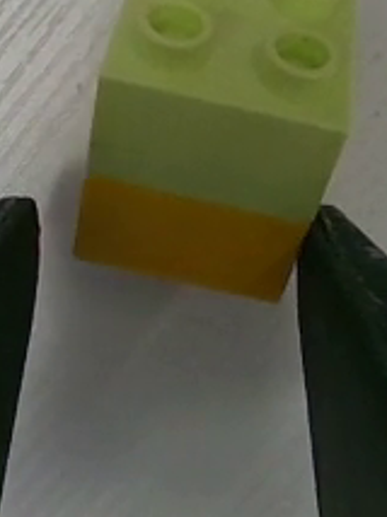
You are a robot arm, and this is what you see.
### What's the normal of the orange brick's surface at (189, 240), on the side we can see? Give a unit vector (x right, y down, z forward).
x=-0.17, y=0.80, z=-0.57

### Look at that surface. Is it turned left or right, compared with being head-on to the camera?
Left.

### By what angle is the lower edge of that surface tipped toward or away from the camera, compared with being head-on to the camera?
Away by 53 degrees.

